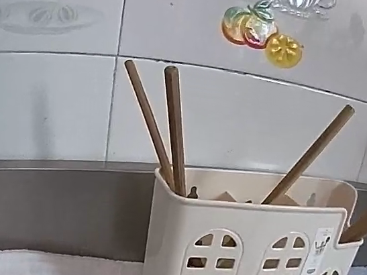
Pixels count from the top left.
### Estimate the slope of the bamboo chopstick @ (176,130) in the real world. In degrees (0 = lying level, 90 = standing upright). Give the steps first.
Ends: lower (180,196); upper (170,65)
Axis, upper to lower (right, down, forward): [0.05, 0.82, 0.57]
Up: [0.16, -0.96, -0.23]
Result: 66 degrees

